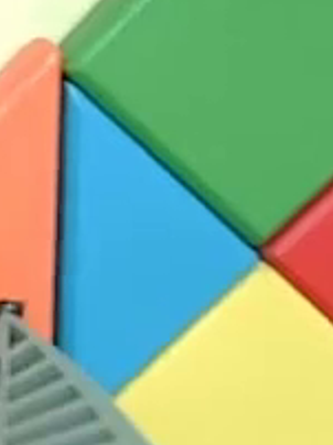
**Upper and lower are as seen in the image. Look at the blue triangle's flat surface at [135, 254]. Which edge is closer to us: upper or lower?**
upper

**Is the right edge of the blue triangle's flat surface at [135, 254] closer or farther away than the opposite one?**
farther away

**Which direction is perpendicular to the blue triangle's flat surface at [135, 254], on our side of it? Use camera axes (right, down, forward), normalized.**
(0.37, 0.30, -0.88)

